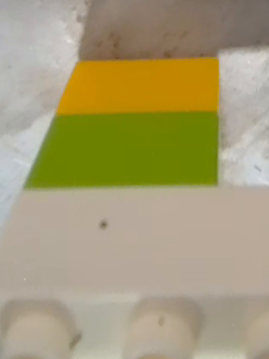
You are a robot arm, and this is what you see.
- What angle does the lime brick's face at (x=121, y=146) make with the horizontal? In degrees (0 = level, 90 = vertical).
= 88°
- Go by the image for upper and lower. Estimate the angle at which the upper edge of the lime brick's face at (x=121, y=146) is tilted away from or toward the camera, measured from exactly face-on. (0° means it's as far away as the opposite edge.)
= away by 48°
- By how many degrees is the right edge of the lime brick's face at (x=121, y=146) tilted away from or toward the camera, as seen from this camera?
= toward by 6°
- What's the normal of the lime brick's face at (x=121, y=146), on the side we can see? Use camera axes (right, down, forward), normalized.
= x=-0.06, y=-0.71, z=-0.70
